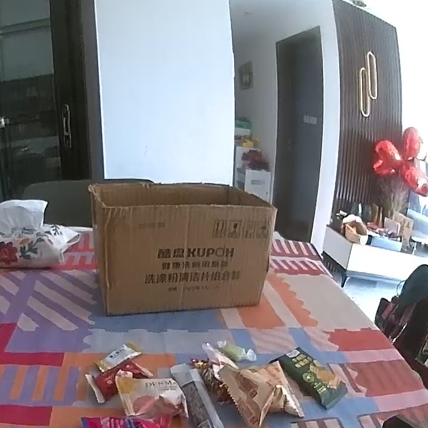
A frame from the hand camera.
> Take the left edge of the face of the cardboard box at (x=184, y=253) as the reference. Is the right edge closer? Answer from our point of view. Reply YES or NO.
NO
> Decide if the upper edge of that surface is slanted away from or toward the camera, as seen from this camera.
Toward
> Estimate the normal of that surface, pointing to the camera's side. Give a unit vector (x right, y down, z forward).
[0.37, 0.29, -0.88]
